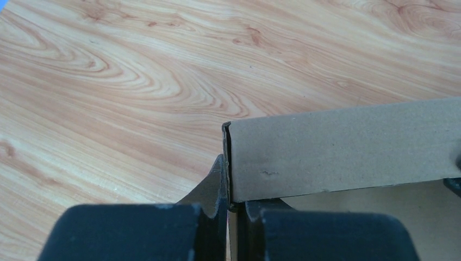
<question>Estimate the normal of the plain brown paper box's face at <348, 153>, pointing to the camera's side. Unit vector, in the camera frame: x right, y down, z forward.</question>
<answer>[-0.04, -0.19, -0.98]</answer>
